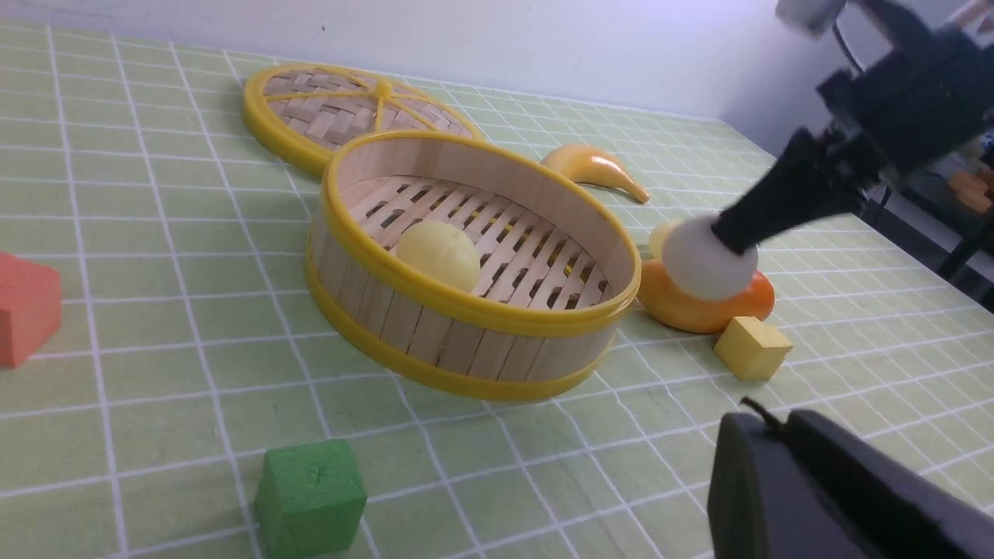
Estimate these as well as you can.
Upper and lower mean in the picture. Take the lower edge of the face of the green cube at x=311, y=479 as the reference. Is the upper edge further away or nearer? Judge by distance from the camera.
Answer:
further away
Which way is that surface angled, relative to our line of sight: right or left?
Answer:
right
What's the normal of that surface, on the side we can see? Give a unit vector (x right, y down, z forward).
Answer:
x=0.33, y=-0.78, z=-0.54
